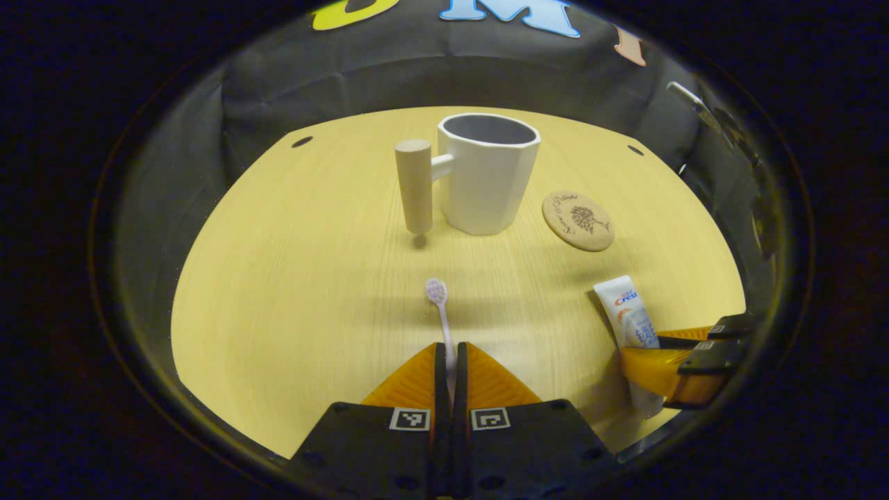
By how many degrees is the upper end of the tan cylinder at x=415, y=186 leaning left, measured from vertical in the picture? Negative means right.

5

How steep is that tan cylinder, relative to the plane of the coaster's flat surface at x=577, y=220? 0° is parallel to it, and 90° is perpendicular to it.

82 degrees

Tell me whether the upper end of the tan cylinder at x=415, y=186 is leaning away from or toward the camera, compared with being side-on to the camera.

Toward the camera

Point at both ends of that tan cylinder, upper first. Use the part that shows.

x=412, y=140 and x=419, y=233

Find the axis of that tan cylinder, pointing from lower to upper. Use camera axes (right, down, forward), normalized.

[0.03, -0.60, -0.80]

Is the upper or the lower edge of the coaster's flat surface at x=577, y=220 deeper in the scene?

The upper edge

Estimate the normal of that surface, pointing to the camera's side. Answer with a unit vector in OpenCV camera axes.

[-0.05, -0.50, -0.87]

